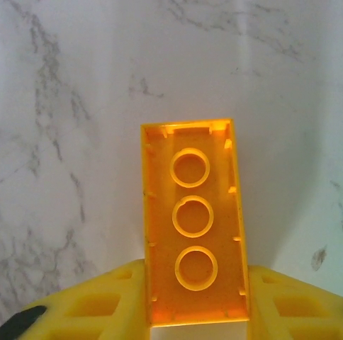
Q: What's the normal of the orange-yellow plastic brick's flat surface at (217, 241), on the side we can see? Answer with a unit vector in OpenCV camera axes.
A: [-0.13, -0.22, -0.97]
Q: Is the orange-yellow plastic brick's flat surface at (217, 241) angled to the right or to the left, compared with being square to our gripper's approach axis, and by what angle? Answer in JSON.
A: {"direction": "left", "degrees": 2}
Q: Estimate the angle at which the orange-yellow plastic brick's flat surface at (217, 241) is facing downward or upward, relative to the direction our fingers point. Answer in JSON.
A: {"direction": "up", "degrees": 37}
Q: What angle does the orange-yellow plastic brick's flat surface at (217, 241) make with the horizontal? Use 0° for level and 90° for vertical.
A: 1°
